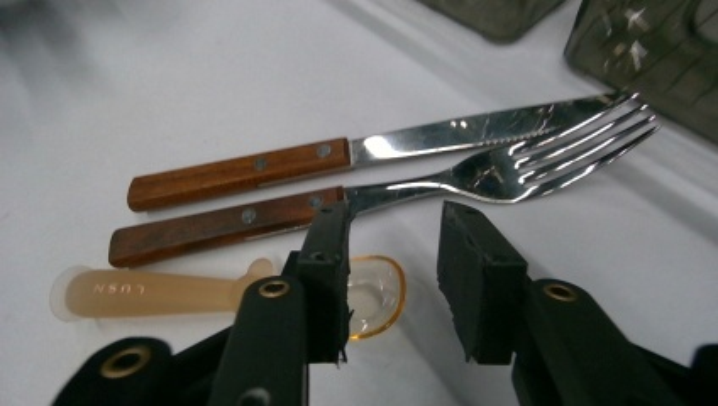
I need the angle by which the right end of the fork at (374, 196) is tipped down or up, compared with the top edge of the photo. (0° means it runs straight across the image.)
11 degrees up.
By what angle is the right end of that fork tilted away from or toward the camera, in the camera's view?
3 degrees toward.
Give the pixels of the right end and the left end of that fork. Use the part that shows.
(661, 142) and (106, 247)
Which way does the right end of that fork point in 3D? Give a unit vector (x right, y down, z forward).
[0.98, -0.19, -0.08]
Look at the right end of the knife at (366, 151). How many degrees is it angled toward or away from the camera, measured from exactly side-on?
3 degrees toward.
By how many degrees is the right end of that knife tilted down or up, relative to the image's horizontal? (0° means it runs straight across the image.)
10 degrees up.
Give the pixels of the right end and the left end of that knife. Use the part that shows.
(623, 104) and (125, 195)
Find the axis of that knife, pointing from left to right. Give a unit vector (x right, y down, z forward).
[0.98, -0.17, -0.08]
